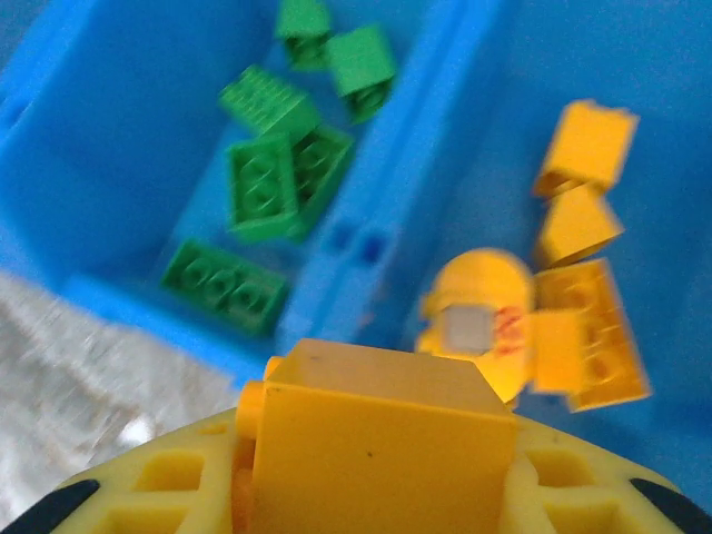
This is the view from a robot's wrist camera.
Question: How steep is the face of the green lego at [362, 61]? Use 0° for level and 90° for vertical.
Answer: 0 degrees

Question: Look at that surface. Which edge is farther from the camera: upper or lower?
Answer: the upper edge

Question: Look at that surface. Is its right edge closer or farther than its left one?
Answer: closer

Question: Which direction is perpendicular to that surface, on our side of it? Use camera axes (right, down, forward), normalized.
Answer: x=-0.15, y=-0.23, z=-0.96

